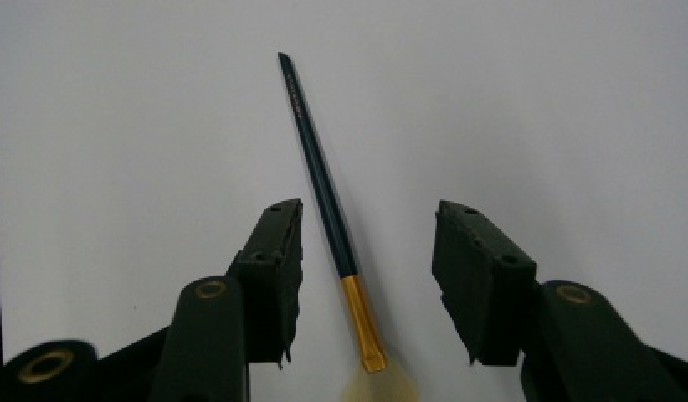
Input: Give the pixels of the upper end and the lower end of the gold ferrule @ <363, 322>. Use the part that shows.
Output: <350, 276> and <377, 371>
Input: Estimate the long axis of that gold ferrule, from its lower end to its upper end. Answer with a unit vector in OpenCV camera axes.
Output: [-0.27, -0.93, 0.26]
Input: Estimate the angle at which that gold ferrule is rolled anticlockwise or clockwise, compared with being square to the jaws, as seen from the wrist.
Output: 18° anticlockwise
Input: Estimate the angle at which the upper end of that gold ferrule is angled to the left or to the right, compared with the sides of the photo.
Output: 16° left
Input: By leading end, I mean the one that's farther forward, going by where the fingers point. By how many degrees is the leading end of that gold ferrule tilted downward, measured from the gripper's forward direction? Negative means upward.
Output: -56
